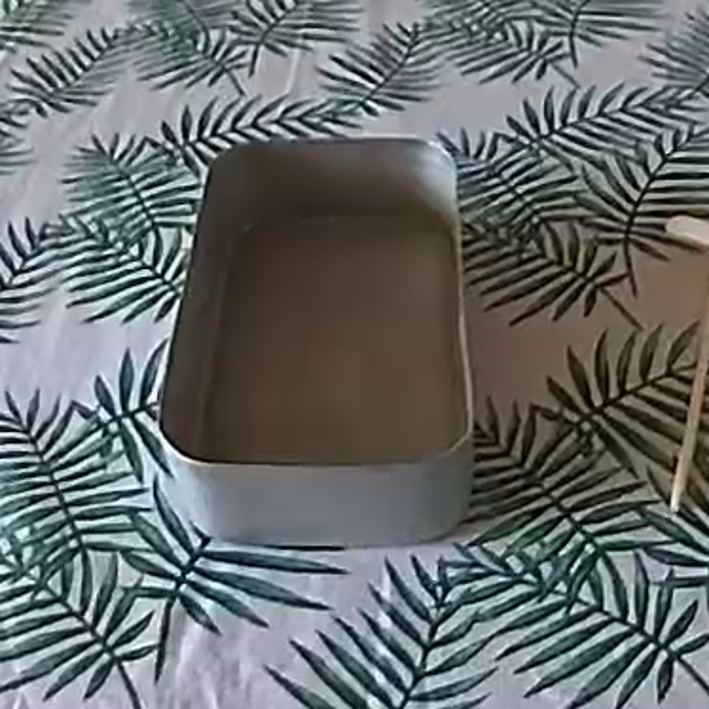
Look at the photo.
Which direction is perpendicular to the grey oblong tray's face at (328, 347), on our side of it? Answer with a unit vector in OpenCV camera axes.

(-0.06, -0.67, -0.74)

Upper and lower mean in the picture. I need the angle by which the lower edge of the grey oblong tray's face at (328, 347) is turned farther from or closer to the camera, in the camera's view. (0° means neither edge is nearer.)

Closer by 43°

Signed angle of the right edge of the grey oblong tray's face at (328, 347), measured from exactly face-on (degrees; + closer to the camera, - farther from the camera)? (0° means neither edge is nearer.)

6

